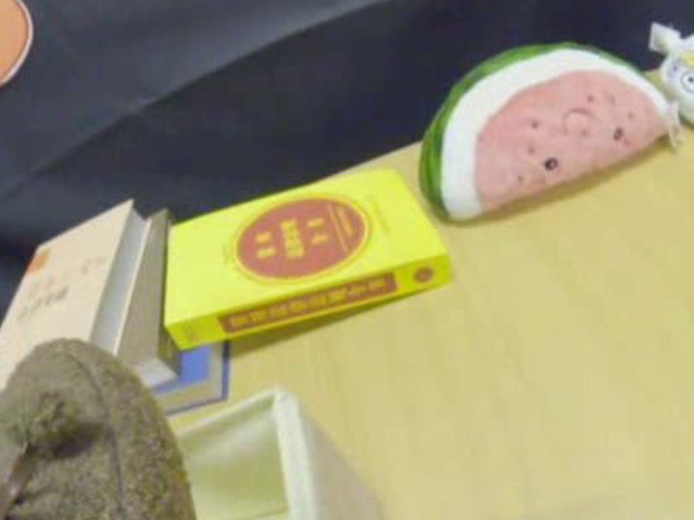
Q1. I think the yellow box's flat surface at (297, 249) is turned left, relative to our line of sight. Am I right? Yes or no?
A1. yes

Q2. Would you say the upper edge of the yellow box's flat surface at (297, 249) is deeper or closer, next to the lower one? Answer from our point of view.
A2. deeper

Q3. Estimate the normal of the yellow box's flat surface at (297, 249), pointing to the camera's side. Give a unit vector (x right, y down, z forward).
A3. [-0.16, -0.73, -0.67]

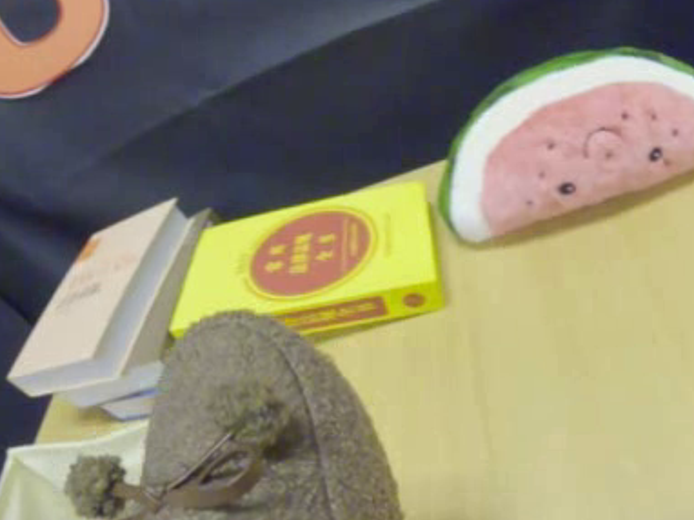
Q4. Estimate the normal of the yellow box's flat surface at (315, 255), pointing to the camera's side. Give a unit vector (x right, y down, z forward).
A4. [-0.28, -0.71, -0.65]

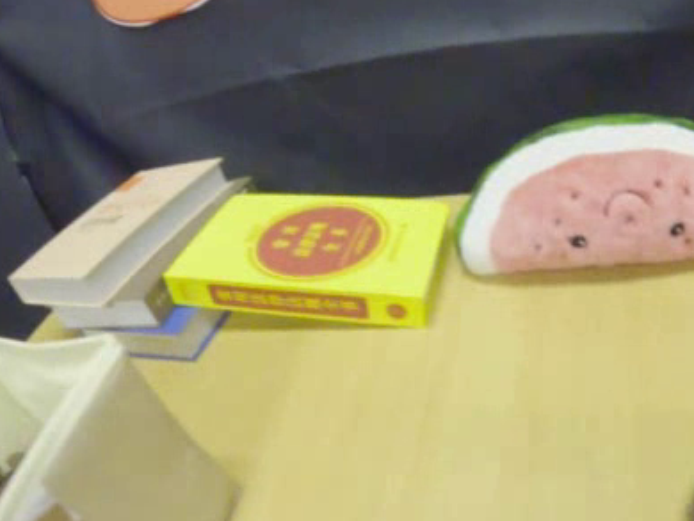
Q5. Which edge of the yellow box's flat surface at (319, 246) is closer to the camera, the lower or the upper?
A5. lower

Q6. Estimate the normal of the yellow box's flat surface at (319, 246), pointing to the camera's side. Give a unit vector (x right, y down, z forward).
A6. [-0.12, -0.79, -0.61]

